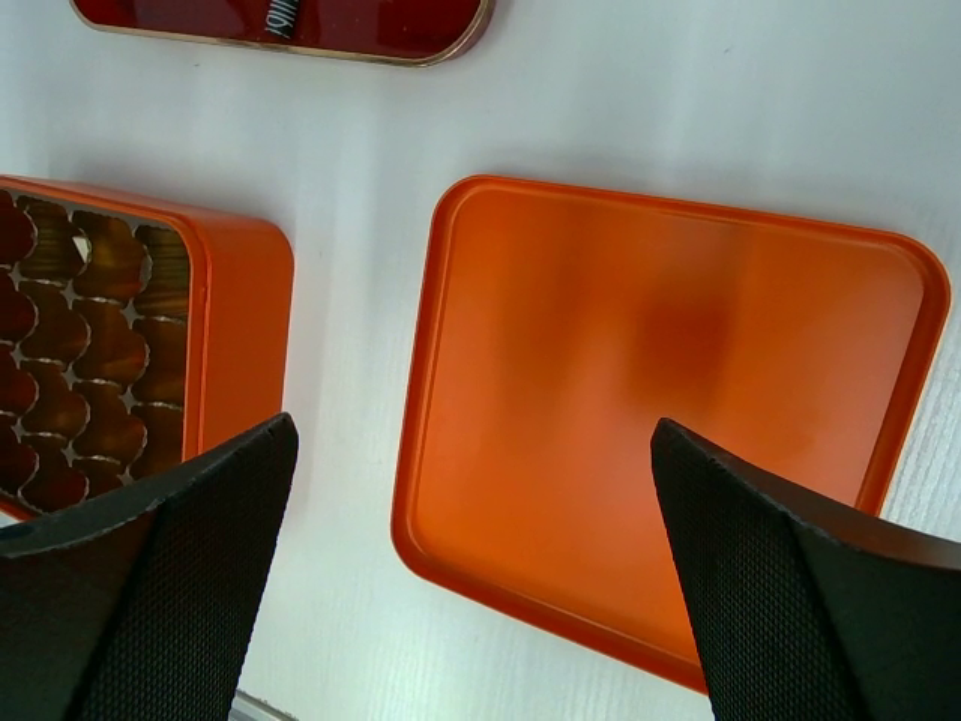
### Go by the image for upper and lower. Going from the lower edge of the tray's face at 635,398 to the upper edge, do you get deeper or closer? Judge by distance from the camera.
Closer

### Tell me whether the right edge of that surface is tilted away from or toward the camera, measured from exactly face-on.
Toward

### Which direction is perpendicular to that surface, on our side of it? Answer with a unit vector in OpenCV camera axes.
x=-0.40, y=0.16, z=-0.90

